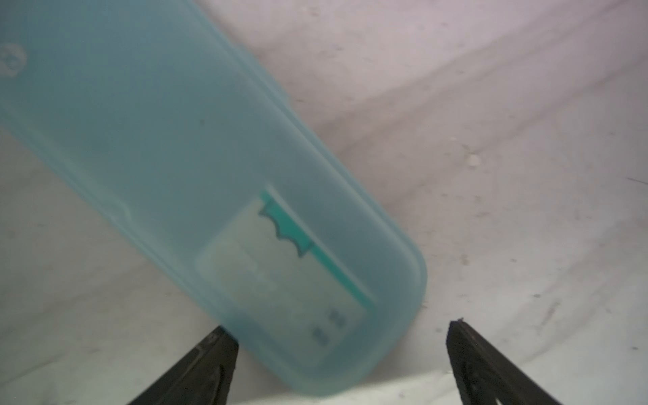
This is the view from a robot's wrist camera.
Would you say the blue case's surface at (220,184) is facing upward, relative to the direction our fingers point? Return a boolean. true
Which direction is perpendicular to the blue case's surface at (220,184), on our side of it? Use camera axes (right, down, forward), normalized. [0.10, 0.04, -0.99]
